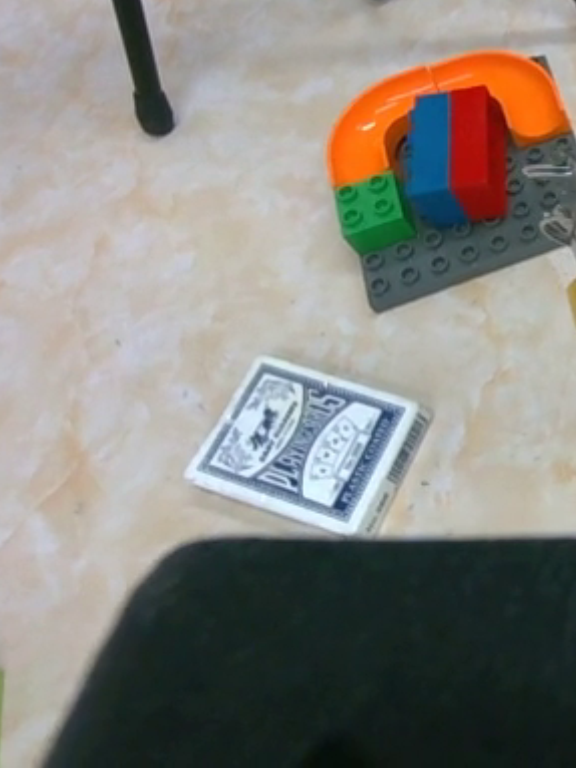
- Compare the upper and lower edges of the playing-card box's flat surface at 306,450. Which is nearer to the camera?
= The lower edge
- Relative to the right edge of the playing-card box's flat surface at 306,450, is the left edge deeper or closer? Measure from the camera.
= Deeper
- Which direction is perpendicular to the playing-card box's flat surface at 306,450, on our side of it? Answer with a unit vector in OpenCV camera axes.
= (-0.48, -0.38, -0.79)
